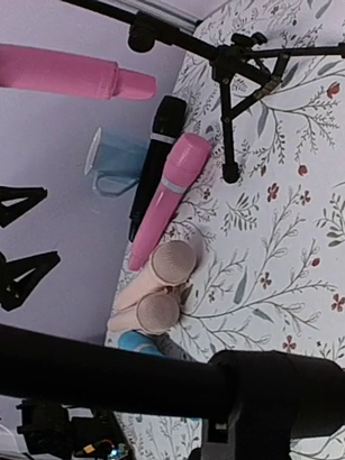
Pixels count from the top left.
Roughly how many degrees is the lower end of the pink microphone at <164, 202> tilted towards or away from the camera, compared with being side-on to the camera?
Away by 38°.
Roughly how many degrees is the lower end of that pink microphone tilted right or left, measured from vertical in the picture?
Left by 27°.
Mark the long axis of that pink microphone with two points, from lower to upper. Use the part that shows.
<132, 270> and <199, 136>
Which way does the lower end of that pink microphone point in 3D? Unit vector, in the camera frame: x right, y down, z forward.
x=-0.37, y=0.68, z=0.63
